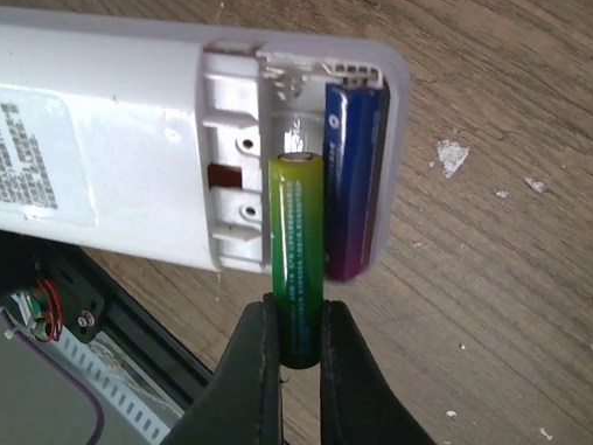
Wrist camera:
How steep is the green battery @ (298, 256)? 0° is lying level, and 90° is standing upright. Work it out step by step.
Ends: lower (301, 368); upper (295, 153)
Axis, upper to lower (right, down, forward): (0.03, 0.88, 0.47)
Up: (-0.44, 0.35, -0.83)
Result: 5 degrees
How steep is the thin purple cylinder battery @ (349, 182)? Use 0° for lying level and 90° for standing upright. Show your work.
Ends: upper (354, 85); lower (344, 280)
Axis, lower to upper (right, down, forward): (0.00, -0.84, -0.54)
Up: (-0.44, 0.35, -0.83)
Result: 9 degrees
